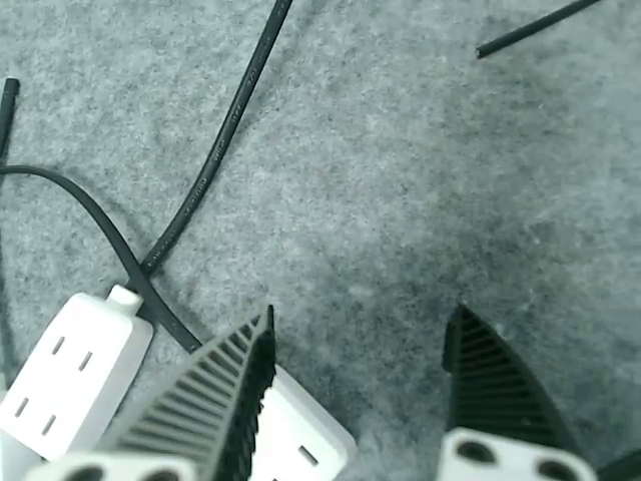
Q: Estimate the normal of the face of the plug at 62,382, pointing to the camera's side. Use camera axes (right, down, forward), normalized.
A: x=-0.08, y=-0.31, z=-0.95
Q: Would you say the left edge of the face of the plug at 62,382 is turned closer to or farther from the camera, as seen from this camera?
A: Farther from the camera
